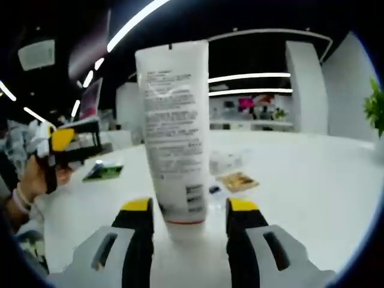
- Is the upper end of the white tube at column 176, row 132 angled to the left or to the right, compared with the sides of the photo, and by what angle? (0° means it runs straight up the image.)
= left by 5 degrees
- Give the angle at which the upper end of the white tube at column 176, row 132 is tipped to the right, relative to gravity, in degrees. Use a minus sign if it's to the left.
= 0
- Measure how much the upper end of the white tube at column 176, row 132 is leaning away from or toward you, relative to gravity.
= away by 1 degree
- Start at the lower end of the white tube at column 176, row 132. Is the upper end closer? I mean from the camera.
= yes
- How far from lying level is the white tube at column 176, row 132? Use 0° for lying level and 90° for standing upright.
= 89 degrees
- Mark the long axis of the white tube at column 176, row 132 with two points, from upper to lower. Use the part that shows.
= column 171, row 40 and column 186, row 224
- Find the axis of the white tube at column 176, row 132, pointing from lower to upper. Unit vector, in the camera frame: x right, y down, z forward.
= (-0.07, -0.98, -0.20)
